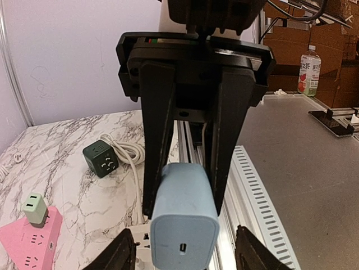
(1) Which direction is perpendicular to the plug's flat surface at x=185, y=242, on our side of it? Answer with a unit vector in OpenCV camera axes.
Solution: x=-0.02, y=0.27, z=-0.96
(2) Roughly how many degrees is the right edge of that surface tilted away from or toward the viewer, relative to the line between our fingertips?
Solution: 0 deg
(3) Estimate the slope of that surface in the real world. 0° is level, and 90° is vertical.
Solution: 74 deg
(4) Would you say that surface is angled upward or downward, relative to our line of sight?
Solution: down
